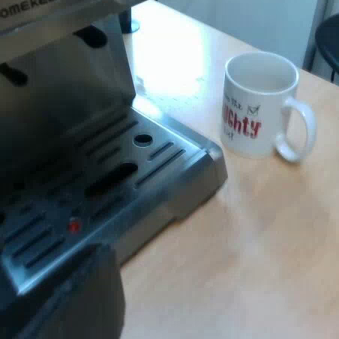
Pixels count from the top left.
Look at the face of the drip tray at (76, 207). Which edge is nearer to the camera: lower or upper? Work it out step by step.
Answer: Normal (right, down, forward): [-0.01, -0.69, -0.72]
Result: Lower.
